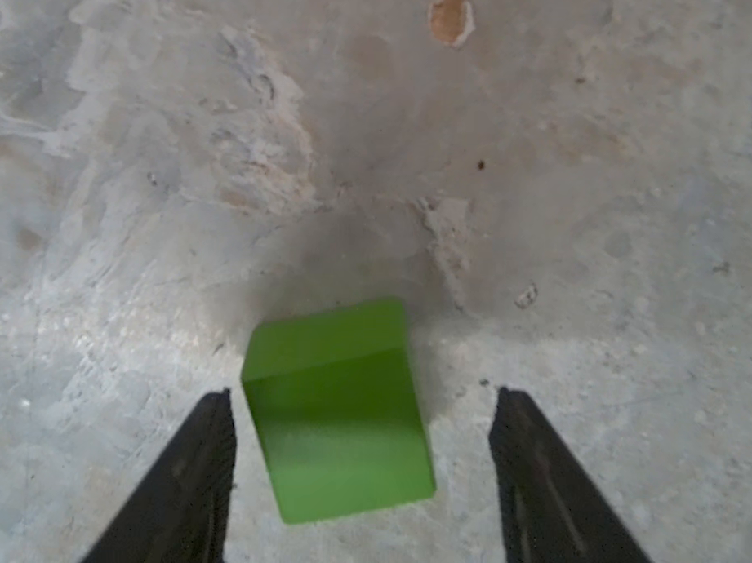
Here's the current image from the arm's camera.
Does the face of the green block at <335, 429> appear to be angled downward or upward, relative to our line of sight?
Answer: Downward
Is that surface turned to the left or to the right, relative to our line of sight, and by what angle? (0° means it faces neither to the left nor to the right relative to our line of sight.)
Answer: 1 degree to the right
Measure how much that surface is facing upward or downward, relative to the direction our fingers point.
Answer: 15 degrees upward
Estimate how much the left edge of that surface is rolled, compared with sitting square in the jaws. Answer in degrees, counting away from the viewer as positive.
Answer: -2
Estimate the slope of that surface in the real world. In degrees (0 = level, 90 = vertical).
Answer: 3 degrees
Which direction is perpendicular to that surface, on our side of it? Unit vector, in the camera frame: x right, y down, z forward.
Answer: (0.08, 0.46, -0.88)
